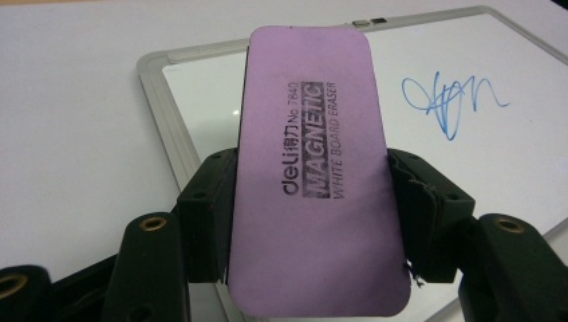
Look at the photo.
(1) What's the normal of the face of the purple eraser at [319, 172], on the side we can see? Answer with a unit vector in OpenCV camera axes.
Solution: x=0.04, y=-0.41, z=-0.91
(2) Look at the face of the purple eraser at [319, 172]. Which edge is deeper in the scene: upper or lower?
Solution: upper
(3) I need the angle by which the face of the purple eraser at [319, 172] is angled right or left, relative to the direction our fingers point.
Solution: 3° right
